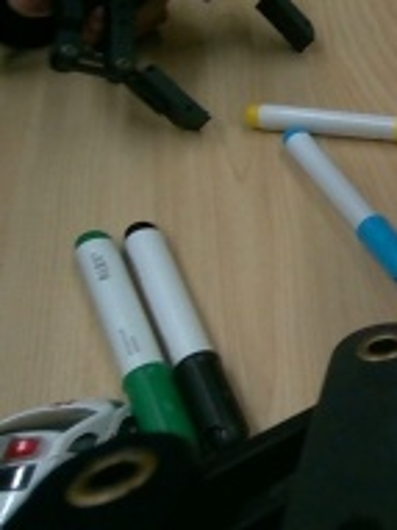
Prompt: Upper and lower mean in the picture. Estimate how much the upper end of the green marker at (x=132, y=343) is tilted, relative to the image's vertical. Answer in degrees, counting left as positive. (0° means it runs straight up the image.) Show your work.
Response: Ends: upper (x=89, y=231); lower (x=175, y=455)
Result: 21

